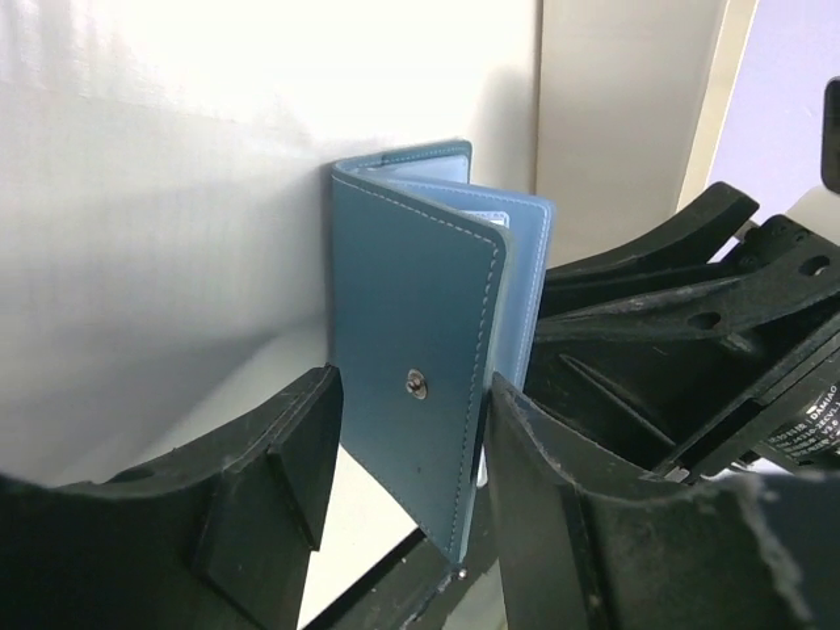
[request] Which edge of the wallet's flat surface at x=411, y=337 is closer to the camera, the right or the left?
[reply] right
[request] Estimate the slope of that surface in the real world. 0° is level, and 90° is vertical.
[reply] 75°
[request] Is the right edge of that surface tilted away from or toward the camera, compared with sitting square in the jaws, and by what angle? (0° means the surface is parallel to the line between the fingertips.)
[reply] toward by 48°
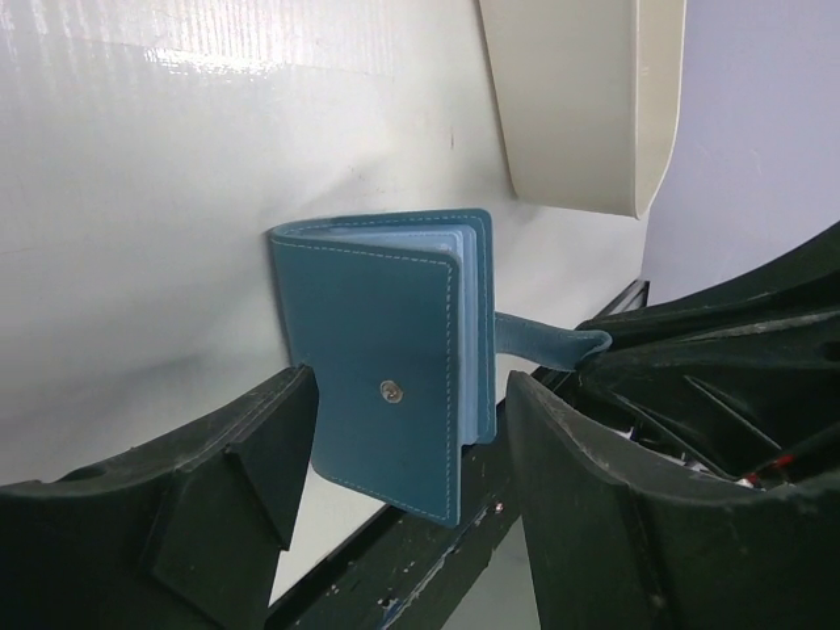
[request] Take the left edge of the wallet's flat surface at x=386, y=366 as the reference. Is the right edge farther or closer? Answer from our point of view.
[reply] closer
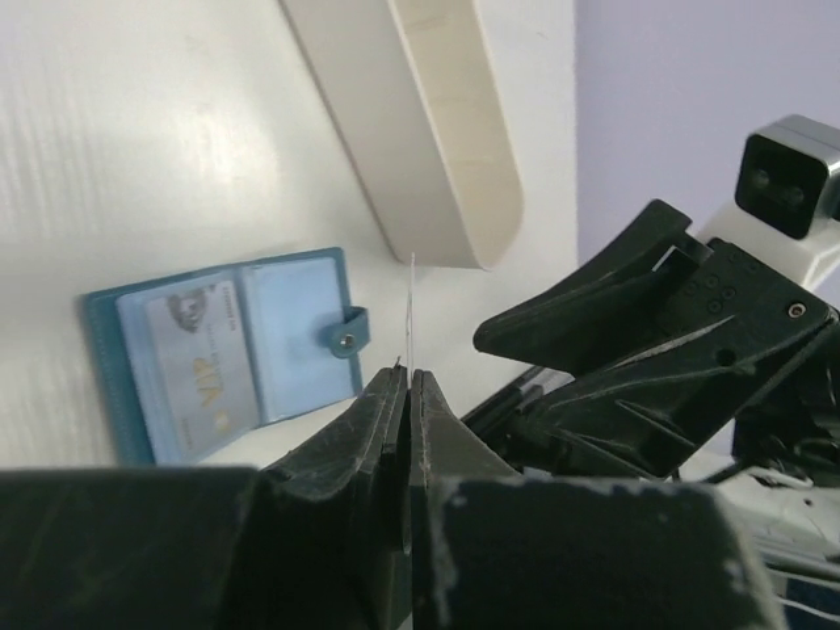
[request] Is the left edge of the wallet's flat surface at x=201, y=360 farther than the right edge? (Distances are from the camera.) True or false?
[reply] false
